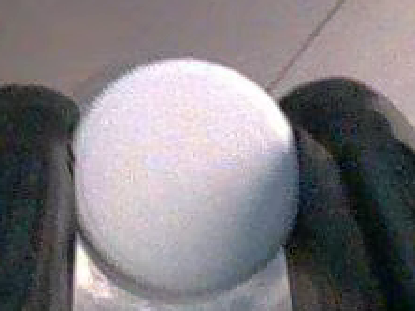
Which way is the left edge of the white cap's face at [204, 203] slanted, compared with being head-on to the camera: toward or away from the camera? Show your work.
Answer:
Normal (right, down, forward): x=0.27, y=0.28, z=-0.92
Result: toward
